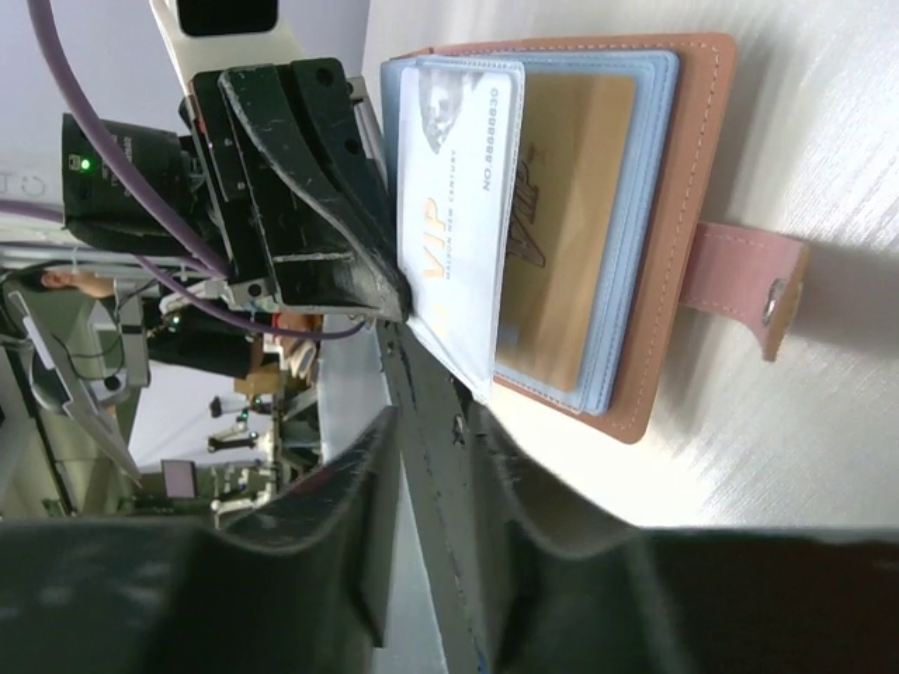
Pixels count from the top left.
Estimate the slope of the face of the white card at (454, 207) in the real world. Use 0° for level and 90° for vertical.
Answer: 17°
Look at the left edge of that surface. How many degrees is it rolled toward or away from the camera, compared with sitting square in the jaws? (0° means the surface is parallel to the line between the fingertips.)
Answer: away from the camera by 58°
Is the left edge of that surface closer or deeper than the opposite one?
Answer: deeper
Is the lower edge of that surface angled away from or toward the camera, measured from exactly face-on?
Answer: away from the camera
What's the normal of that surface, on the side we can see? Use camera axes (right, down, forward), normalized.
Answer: (-0.84, 0.20, -0.50)
